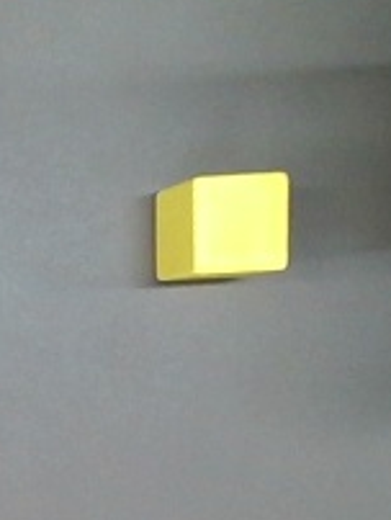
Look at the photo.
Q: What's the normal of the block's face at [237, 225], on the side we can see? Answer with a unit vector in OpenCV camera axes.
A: [0.42, -0.05, -0.91]
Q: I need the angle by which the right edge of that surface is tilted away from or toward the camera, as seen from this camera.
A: 27 degrees away from the camera
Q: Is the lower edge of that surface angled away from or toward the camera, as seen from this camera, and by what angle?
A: 5 degrees toward the camera
